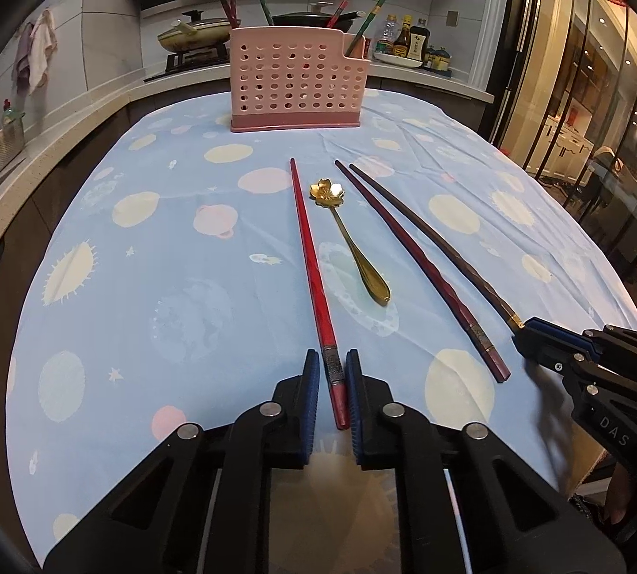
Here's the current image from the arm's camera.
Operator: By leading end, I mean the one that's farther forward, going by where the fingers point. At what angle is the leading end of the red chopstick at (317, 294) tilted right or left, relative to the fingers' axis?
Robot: 14 deg left
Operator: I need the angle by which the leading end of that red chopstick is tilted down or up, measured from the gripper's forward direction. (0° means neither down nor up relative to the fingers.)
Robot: 37 deg up
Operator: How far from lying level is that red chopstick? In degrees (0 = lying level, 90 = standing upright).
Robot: 0 deg
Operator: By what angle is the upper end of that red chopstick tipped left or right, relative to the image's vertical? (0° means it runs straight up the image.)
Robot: 11 deg left
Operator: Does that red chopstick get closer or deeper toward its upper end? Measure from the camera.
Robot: deeper
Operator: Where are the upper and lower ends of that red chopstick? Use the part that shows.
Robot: (291, 158) and (346, 429)
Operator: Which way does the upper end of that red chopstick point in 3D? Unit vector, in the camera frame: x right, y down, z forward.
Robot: x=-0.16, y=-0.78, z=0.60
